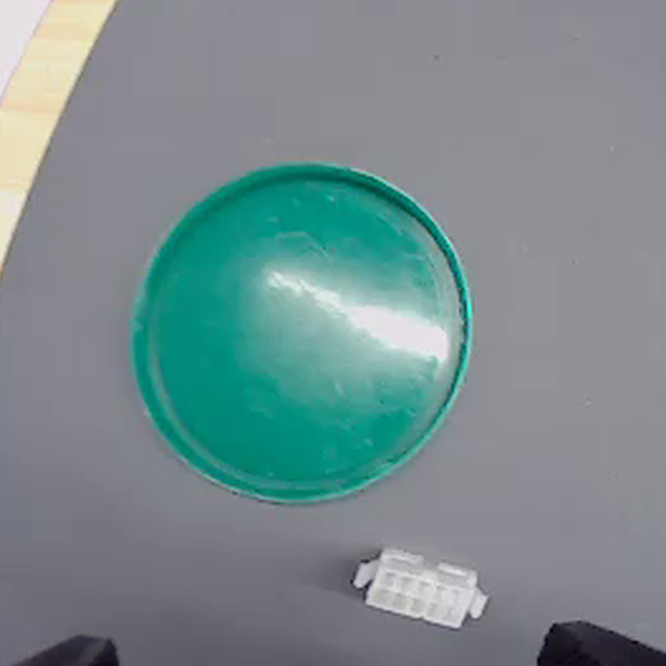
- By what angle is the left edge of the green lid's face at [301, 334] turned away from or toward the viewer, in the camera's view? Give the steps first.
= Normal (right, down, forward): x=-0.14, y=-0.17, z=-0.97
Result: 11° away.
